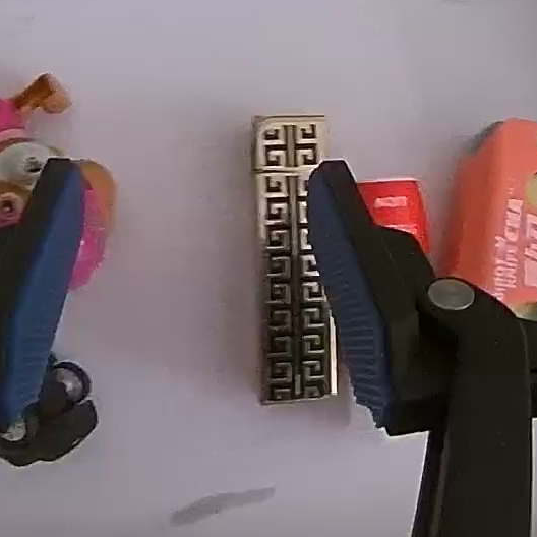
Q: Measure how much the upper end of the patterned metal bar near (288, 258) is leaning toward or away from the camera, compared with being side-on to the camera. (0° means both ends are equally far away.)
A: Away by 1 degree.
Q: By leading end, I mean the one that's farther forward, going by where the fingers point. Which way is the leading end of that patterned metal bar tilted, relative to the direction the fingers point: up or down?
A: Up.
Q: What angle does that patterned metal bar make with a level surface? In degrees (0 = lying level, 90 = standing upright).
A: 0 degrees.
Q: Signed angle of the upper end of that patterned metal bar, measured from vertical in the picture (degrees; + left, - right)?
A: 5
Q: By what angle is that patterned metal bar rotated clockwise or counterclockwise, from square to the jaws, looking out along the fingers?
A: Counterclockwise by 5 degrees.
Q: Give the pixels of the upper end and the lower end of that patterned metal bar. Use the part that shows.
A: (273, 114) and (300, 402)
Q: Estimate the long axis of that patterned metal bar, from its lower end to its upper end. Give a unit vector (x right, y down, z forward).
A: [-0.09, -1.00, 0.01]
